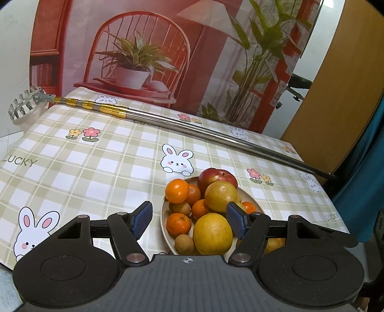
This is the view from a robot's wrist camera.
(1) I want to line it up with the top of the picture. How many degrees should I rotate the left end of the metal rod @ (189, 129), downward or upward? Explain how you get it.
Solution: Ends: left (40, 96); right (335, 179)
Result: Turn it downward by 16 degrees.
